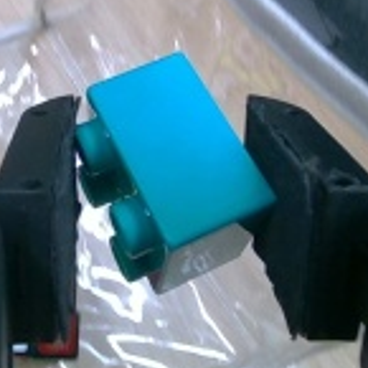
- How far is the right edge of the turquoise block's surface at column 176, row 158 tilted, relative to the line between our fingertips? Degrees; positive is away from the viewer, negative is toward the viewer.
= -2
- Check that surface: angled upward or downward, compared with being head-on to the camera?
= Upward
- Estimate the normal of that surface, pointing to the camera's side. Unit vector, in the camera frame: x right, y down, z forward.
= [0.09, -0.39, -0.92]
